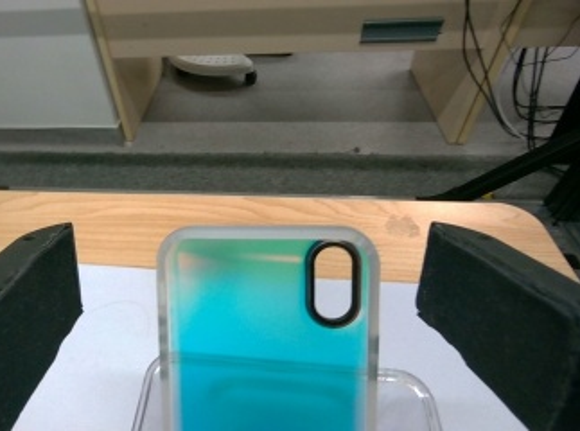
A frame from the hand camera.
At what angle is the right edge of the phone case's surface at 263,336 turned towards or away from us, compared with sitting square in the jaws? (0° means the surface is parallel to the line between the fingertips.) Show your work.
Normal (right, down, forward): [0.10, 0.12, -0.99]
Line between the fingertips: [0.98, 0.00, 0.20]
Result: 5° towards us
